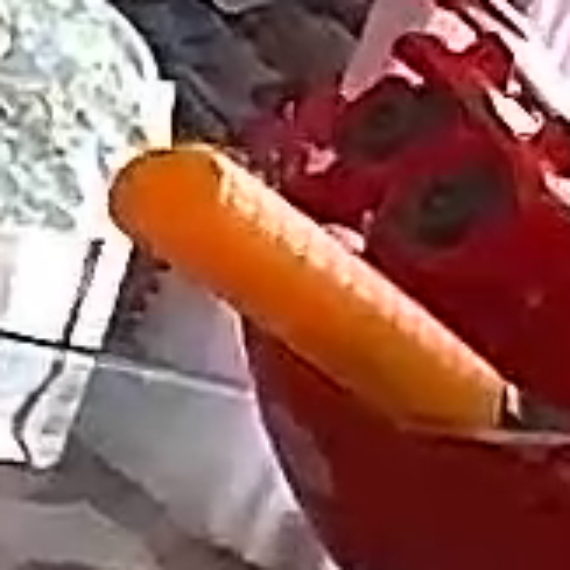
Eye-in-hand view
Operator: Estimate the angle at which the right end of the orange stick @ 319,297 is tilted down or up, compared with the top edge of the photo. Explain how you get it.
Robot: Ends: right 509,444; left 121,162
Result: down by 36 deg
